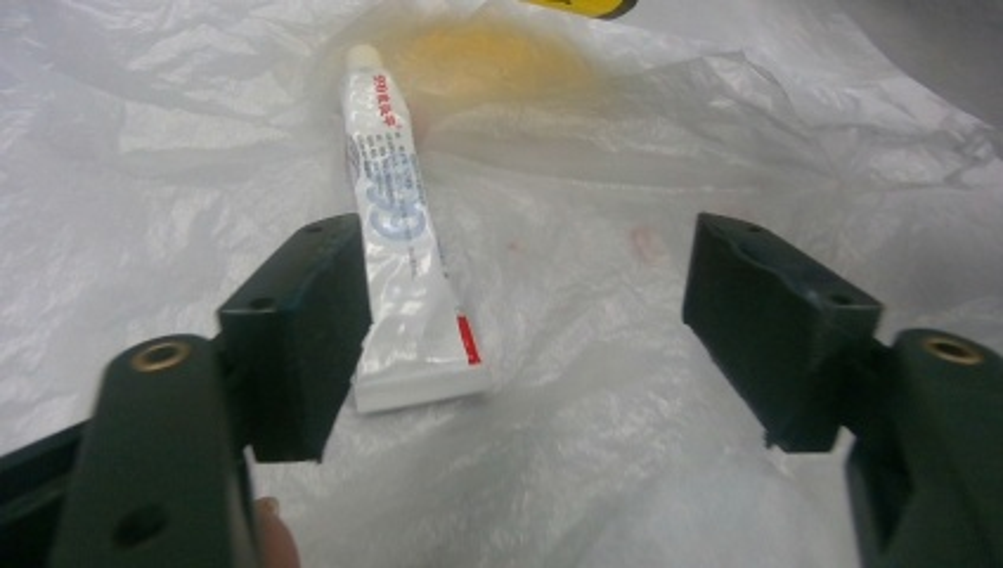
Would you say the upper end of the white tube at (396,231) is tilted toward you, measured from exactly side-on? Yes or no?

no

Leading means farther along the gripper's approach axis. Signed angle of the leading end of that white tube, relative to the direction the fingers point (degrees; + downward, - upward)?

-50

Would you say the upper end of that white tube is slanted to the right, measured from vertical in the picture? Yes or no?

no

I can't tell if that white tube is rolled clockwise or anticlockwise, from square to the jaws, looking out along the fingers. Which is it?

anticlockwise

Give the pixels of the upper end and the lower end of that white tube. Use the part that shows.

(360,45) and (428,401)

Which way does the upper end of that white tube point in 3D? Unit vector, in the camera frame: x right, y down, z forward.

x=-0.24, y=-0.89, z=0.38

